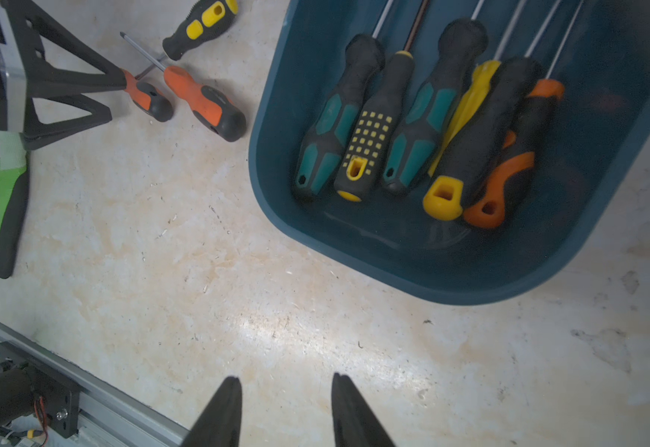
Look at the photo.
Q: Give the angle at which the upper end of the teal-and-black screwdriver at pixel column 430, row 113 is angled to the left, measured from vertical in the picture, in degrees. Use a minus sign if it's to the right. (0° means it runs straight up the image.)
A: -26
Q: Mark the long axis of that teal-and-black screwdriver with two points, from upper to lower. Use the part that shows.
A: column 485, row 0 and column 391, row 192
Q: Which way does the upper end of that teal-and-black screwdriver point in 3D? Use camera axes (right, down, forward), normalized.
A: x=0.43, y=-0.90, z=-0.01
